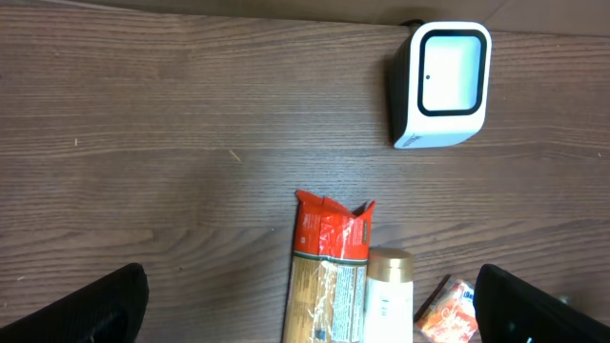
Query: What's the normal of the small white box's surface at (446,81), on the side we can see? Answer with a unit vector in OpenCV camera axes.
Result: [0.11, 0.19, -0.98]
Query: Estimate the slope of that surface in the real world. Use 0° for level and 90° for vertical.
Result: 18 degrees.
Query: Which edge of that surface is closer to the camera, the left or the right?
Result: Left.
